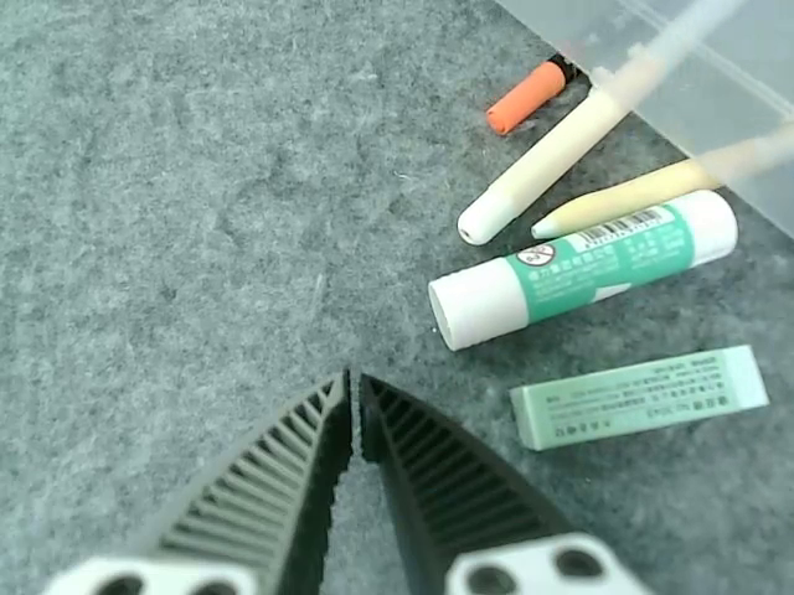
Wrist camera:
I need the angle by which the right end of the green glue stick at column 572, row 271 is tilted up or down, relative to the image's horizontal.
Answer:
19 degrees up
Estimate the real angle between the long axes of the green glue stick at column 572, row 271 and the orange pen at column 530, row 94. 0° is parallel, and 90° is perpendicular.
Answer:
21 degrees
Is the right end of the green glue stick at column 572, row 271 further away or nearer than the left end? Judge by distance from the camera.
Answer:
further away
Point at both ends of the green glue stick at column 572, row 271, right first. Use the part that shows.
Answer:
column 734, row 215 and column 435, row 319
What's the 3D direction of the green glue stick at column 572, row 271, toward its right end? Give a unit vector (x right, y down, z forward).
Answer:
[0.94, -0.32, 0.07]
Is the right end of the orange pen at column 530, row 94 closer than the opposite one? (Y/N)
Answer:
N
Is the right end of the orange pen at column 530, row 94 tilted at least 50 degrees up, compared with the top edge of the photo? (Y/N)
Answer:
N
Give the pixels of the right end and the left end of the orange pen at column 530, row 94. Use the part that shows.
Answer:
column 572, row 60 and column 491, row 127
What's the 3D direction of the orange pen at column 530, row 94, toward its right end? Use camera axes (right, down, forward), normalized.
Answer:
[0.76, -0.64, 0.10]
